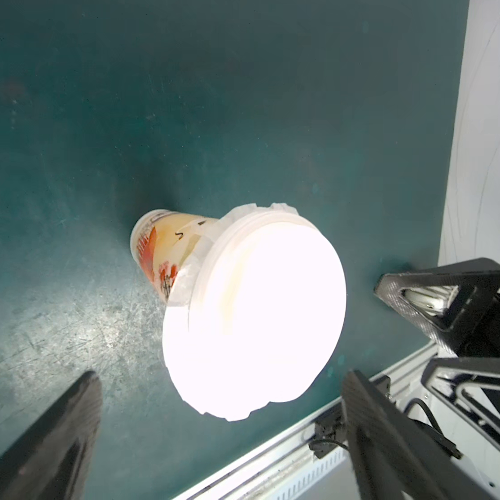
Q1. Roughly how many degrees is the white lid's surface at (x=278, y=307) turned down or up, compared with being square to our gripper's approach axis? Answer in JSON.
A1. {"direction": "up", "degrees": 17}

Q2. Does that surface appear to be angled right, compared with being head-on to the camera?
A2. Yes.

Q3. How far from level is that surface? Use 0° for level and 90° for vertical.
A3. 3 deg.

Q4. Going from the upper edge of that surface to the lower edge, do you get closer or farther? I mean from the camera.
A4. Farther.

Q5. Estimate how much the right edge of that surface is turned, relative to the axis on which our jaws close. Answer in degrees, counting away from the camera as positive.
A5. 27

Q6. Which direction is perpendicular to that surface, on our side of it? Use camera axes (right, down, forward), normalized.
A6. [0.54, 0.22, -0.82]

